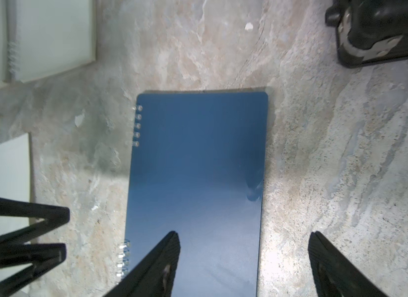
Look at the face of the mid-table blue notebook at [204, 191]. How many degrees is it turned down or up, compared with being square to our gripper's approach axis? 29 deg up
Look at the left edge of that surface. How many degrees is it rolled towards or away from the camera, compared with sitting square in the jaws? 13 deg away
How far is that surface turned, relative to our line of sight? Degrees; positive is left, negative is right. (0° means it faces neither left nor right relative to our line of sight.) 25
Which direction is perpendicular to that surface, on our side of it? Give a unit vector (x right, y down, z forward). [-0.43, -0.03, -0.90]
